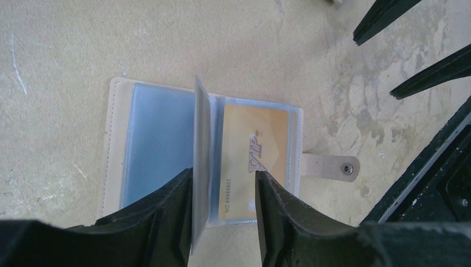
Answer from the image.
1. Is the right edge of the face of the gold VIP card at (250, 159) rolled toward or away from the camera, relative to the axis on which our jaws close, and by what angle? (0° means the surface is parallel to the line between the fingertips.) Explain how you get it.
Normal (right, down, forward): (0.30, -0.03, -0.95)
Line between the fingertips: (1.00, 0.01, 0.00)
Result: 18 degrees away
